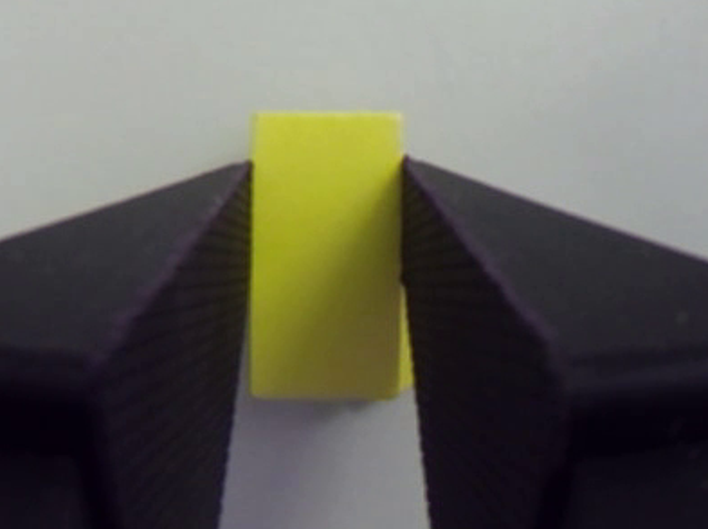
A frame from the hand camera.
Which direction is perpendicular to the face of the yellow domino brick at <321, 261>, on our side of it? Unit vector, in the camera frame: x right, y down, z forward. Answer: [0.07, 0.20, -0.98]
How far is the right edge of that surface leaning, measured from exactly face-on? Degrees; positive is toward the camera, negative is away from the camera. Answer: -2
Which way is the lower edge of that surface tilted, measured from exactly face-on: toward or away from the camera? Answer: away
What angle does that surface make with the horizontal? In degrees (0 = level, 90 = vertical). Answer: 5°
